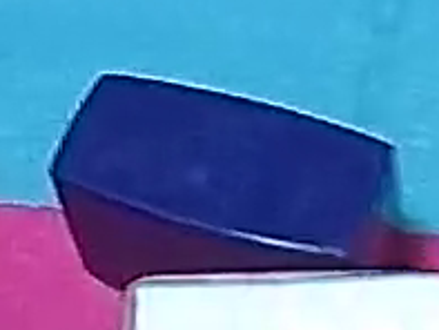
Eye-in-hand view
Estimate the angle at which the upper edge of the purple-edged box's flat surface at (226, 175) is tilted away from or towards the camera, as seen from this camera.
30 degrees away
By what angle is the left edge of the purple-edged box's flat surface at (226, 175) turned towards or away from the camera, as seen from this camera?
11 degrees away
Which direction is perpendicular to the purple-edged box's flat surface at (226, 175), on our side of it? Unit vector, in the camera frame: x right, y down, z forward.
(-0.17, -0.50, -0.85)
